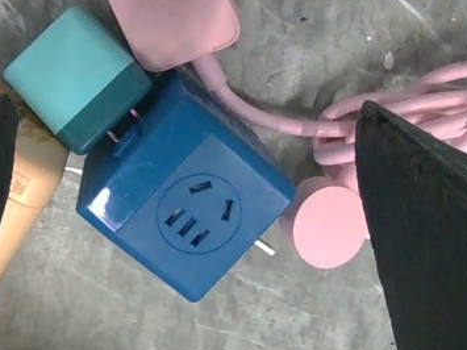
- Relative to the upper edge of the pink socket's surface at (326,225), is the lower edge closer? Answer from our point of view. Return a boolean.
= False
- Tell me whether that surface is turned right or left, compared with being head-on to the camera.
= Right.
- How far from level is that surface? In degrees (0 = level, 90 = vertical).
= 7 degrees.
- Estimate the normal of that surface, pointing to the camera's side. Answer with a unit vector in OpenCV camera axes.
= [0.31, 0.34, -0.89]
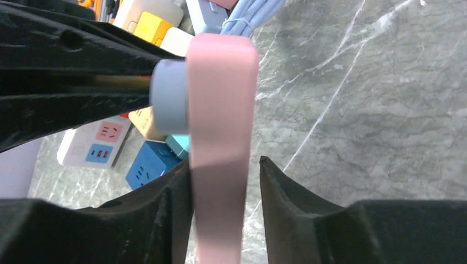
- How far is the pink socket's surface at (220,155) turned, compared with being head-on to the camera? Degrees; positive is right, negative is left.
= -4
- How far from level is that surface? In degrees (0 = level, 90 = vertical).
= 48 degrees.
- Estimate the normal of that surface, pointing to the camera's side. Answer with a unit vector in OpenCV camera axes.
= [0.00, 0.45, -0.89]
